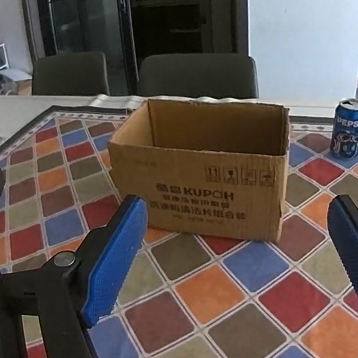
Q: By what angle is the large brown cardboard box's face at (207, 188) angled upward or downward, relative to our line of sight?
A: down by 41 deg
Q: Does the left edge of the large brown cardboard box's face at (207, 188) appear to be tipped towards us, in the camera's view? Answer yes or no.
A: no
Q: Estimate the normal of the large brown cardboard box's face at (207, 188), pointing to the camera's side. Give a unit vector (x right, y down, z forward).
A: x=-0.31, y=0.62, z=-0.72
